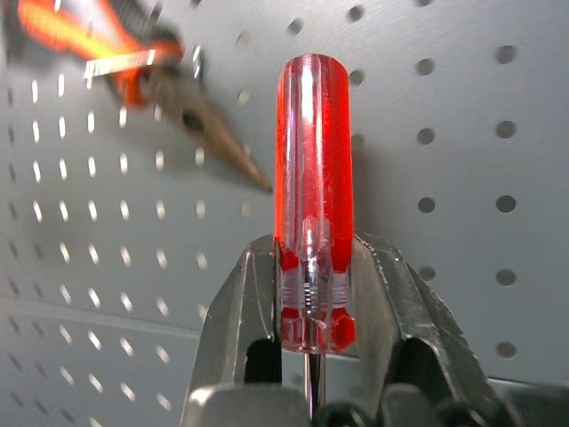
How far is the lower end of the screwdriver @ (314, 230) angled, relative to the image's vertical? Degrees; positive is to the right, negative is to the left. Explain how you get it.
Ends: lower (314, 413); upper (313, 54)
Result: 0
